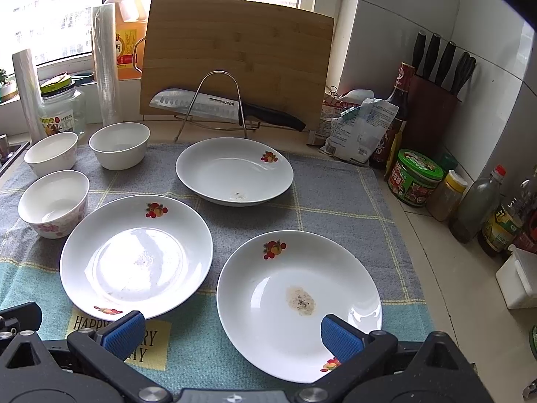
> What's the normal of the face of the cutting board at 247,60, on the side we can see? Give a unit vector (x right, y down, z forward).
x=0.10, y=0.37, z=-0.92
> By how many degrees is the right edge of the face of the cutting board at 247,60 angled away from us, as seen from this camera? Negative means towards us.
2
